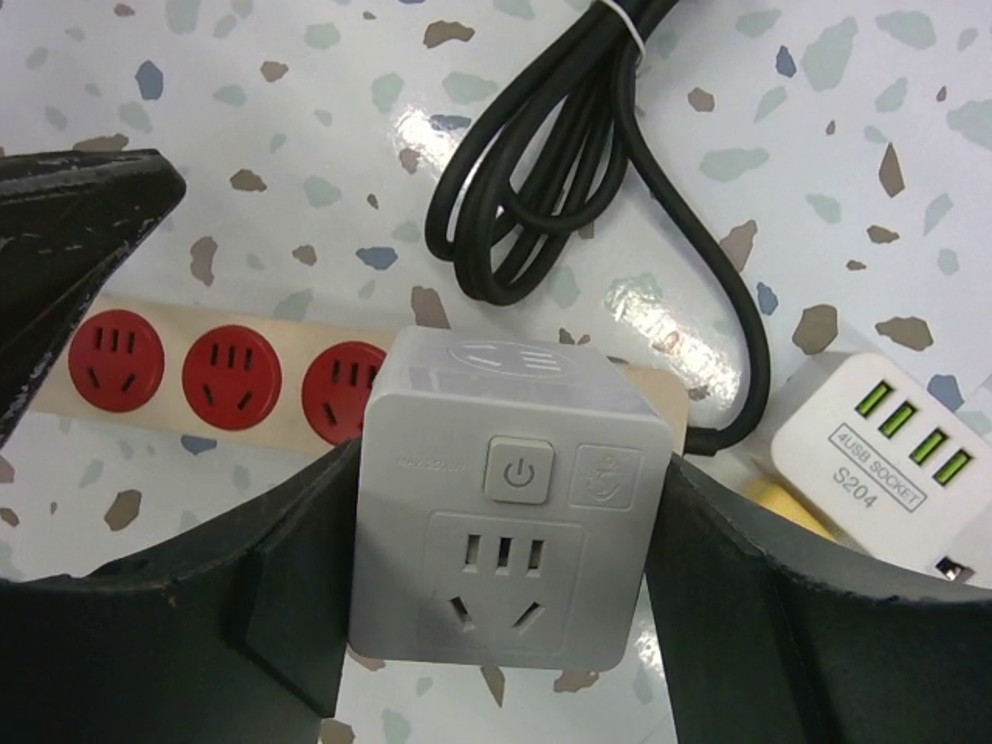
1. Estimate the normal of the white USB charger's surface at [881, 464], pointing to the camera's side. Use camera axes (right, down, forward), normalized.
(-0.13, 0.00, -0.99)
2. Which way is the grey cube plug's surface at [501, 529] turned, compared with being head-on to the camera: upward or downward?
down
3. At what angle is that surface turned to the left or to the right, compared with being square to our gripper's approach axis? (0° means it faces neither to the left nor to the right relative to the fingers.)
5 deg right
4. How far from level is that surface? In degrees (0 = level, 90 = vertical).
12 deg
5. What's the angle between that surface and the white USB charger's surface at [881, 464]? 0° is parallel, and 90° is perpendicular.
12 deg
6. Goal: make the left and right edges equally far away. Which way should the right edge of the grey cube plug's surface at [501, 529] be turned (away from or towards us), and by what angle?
turn it 3 deg towards us
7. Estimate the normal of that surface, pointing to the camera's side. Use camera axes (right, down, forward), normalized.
(0.04, 0.11, -0.99)
